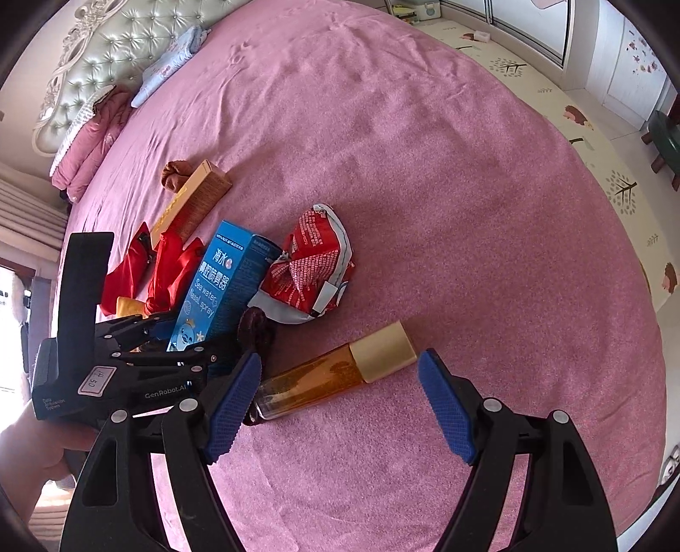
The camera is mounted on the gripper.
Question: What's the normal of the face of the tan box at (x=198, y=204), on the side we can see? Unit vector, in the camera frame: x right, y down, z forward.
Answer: x=0.55, y=0.70, z=-0.45

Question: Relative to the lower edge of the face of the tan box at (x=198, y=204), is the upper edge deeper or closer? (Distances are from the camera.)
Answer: Closer.

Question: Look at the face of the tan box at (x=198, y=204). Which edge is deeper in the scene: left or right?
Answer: Right.

